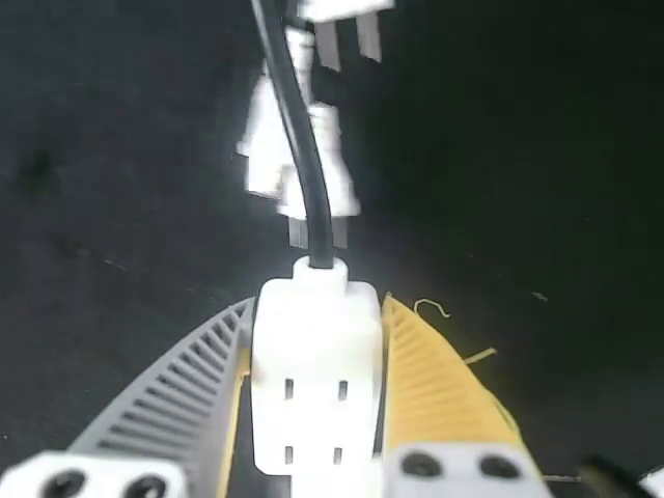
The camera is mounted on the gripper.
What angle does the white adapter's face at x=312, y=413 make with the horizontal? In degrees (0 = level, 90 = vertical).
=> 10°.
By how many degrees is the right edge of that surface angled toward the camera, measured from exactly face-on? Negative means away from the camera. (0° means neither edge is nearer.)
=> 0
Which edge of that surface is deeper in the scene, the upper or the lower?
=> Lower.
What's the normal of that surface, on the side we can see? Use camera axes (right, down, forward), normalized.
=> (0.03, 0.42, -0.91)
